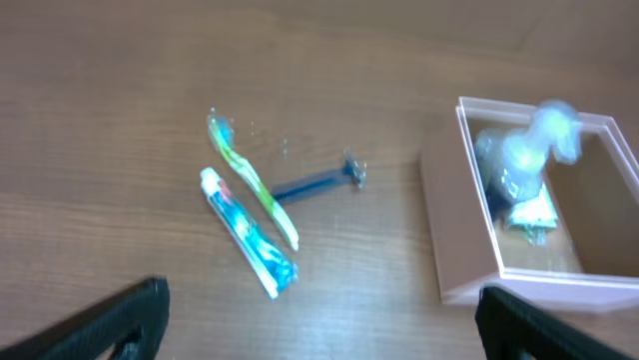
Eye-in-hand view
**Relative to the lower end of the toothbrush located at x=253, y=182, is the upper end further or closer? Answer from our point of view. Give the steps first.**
Ends: upper x=203, y=113; lower x=301, y=247
Axis, lower to upper (right, down, forward): x=-0.60, y=-0.71, z=0.37
Result: Further.

